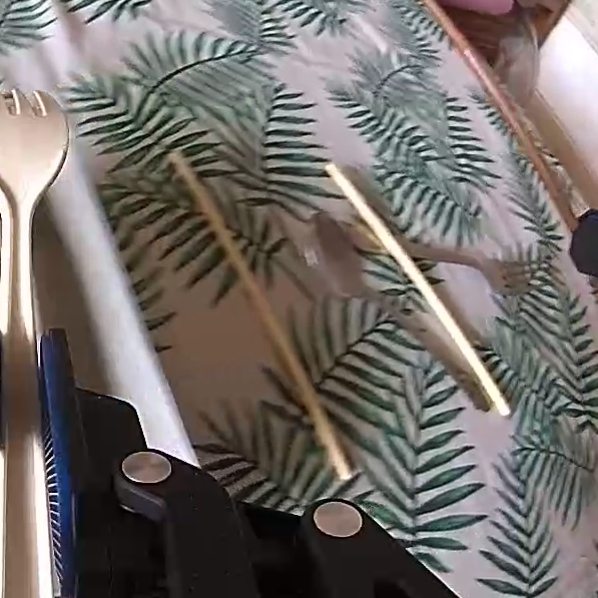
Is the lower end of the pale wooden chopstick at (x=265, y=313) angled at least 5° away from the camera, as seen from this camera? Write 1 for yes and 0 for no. 0
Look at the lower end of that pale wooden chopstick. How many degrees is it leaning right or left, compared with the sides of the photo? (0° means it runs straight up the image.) right by 28°
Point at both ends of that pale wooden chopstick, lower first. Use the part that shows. (x=347, y=480) and (x=173, y=149)
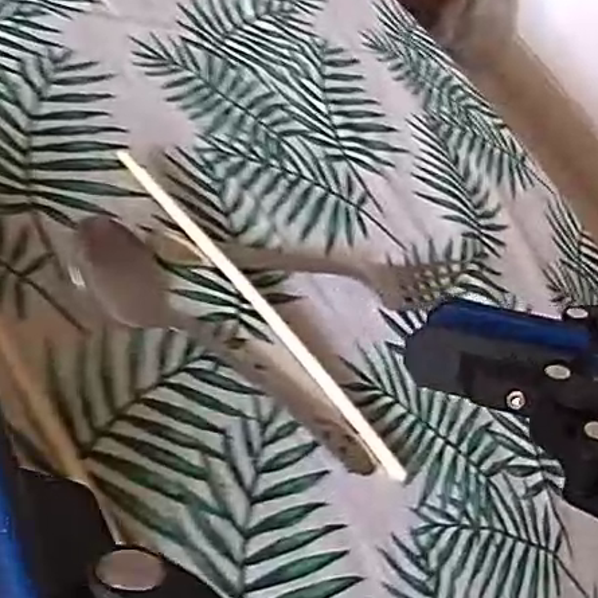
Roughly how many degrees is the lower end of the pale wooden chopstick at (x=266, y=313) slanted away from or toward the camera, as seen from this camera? toward by 4°
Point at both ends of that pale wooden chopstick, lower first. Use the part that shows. (x=404, y=482) and (x=118, y=151)
